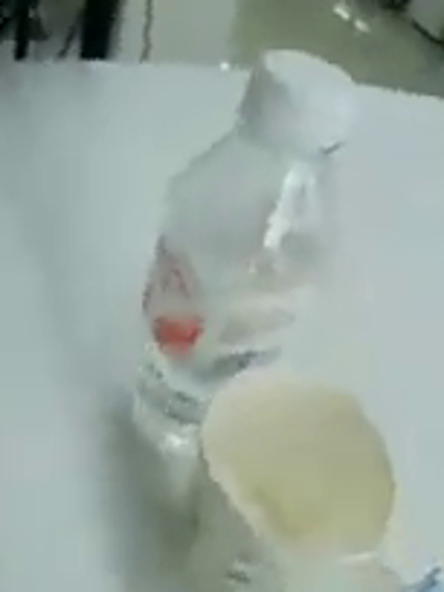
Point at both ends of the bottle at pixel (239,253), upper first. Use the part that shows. (325,62) and (151,444)
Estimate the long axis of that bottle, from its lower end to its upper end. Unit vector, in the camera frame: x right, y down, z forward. [0.35, -0.76, -0.55]
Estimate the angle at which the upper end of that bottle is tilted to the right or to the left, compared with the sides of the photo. 25° right
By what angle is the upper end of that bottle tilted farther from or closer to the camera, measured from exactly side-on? 33° closer
